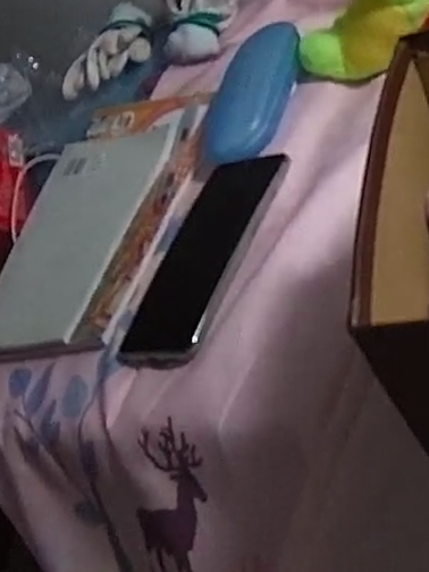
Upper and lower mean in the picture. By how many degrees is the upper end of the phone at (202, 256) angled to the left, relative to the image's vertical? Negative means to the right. -27
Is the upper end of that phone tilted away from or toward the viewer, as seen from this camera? Away.
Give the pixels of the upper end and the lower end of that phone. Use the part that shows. (265, 142) and (147, 374)
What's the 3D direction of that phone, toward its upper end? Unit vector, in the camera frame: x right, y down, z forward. [0.40, -0.78, 0.48]
